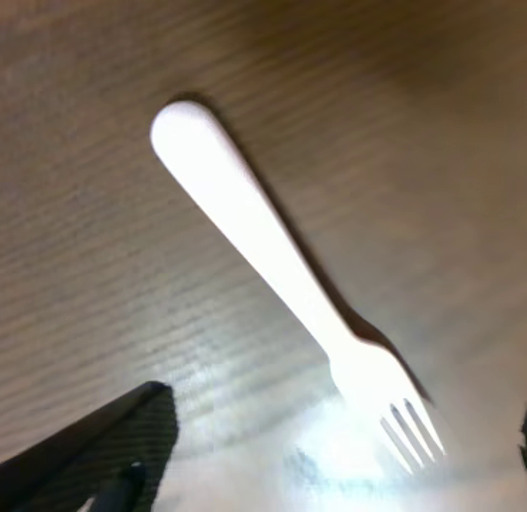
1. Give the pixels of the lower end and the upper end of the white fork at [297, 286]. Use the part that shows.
[433, 460] and [161, 110]
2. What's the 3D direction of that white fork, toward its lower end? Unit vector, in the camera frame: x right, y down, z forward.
(0.60, 0.78, 0.15)
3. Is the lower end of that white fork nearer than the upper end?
No.
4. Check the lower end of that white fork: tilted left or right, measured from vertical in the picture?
Right.
